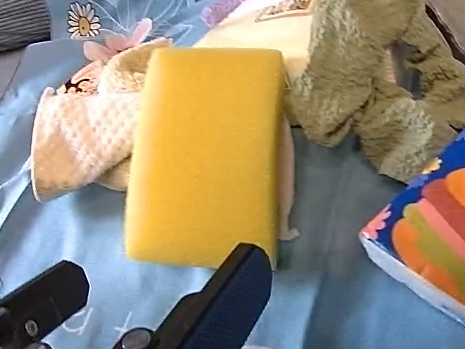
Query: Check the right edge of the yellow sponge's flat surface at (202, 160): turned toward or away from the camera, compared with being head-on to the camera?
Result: Toward the camera
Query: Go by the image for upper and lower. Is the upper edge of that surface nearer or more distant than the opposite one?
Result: More distant
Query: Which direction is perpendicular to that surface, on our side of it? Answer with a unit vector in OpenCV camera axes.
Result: x=-0.28, y=-0.22, z=-0.93
